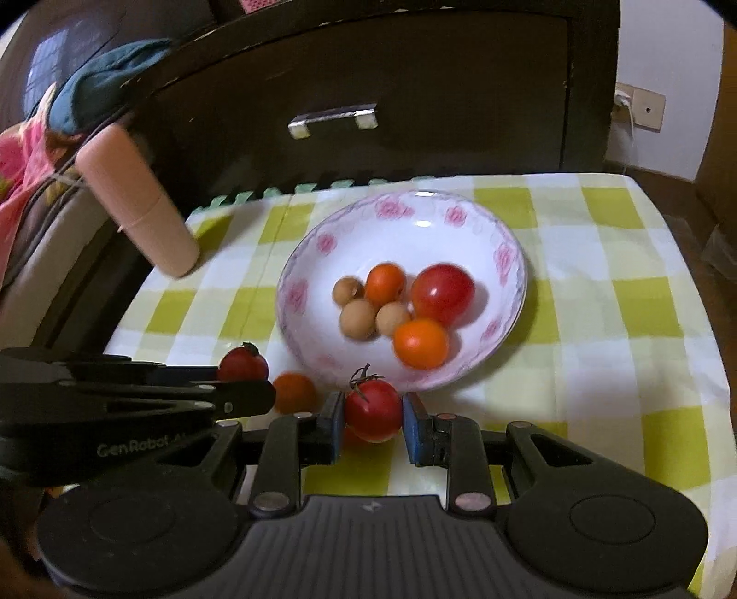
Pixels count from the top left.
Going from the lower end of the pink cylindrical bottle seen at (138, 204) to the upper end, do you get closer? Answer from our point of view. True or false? true
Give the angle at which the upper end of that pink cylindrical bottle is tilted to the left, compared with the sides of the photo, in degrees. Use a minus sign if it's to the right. 33
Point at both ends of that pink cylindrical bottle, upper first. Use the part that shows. (96, 134) and (187, 272)
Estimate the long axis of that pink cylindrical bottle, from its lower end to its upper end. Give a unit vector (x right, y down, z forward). [-0.16, -0.61, -0.78]
